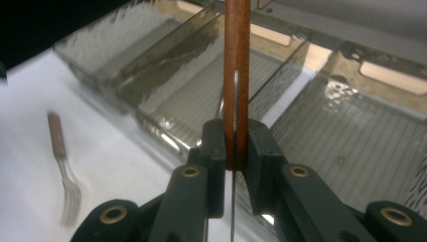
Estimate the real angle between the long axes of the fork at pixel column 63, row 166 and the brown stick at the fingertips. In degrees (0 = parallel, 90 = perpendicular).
53°.
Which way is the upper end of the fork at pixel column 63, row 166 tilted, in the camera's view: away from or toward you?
Away.
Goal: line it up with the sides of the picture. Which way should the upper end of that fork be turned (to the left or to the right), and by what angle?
Turn it 13° right.
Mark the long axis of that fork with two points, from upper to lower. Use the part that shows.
column 50, row 111 and column 77, row 223
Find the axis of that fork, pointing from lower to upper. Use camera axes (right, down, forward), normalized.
x=-0.54, y=-0.65, z=0.53
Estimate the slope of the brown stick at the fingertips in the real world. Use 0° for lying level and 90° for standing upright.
40°.
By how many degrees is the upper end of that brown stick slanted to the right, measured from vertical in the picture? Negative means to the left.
1
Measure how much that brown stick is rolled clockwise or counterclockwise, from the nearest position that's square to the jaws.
0°.
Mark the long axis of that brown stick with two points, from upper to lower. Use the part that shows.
column 238, row 0 and column 234, row 169
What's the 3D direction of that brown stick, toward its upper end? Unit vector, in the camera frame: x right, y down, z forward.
x=0.01, y=-1.00, z=-0.08
